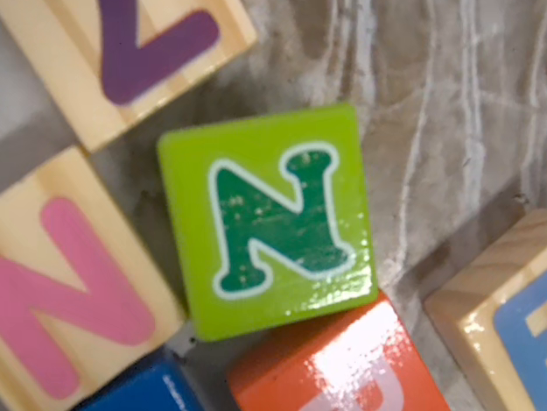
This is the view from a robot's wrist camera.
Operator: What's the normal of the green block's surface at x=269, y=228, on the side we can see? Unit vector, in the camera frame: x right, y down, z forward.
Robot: [0.22, 0.10, -0.97]
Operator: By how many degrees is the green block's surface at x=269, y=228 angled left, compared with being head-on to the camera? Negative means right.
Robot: -12
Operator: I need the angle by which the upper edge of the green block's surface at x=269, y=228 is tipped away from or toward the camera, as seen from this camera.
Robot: toward the camera by 8 deg
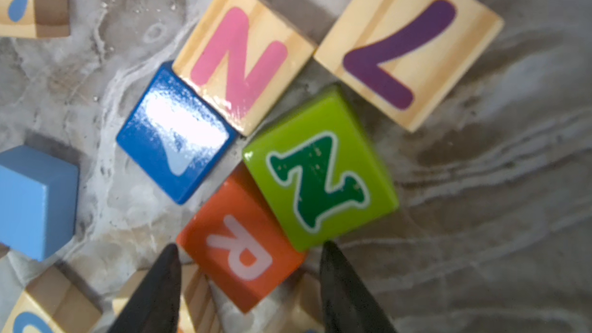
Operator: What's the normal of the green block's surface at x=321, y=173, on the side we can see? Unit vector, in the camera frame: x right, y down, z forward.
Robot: [-0.15, 0.37, -0.92]
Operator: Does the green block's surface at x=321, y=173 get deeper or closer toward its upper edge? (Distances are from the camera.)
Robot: closer
